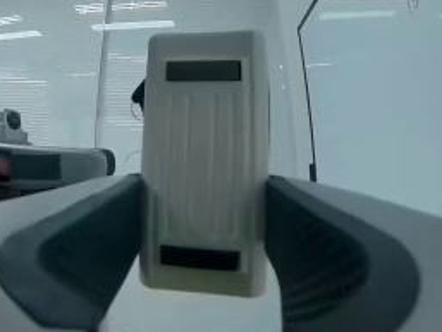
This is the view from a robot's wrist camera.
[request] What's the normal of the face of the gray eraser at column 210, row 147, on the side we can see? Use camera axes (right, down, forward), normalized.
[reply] x=-0.09, y=0.12, z=-0.99
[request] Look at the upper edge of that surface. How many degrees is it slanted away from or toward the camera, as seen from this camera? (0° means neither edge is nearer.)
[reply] 3 degrees toward.
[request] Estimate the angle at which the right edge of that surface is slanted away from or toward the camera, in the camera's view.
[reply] 7 degrees toward.
